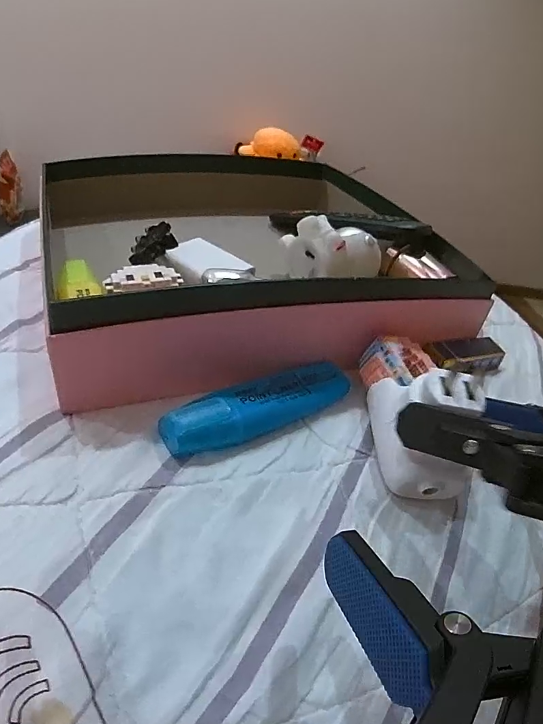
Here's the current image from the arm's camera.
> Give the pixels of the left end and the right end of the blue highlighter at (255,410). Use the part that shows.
(161,443) and (348,375)
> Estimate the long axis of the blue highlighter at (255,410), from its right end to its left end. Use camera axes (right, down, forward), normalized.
x=-0.76, y=0.22, z=-0.61
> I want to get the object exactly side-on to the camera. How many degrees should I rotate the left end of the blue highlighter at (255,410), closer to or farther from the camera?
Turn it farther from the camera by 36 degrees.
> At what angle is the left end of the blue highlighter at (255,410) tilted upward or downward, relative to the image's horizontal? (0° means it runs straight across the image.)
Downward by 20 degrees.
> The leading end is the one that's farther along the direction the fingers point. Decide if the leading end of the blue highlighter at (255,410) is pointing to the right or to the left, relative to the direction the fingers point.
To the right.
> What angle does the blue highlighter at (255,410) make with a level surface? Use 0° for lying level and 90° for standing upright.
3 degrees.
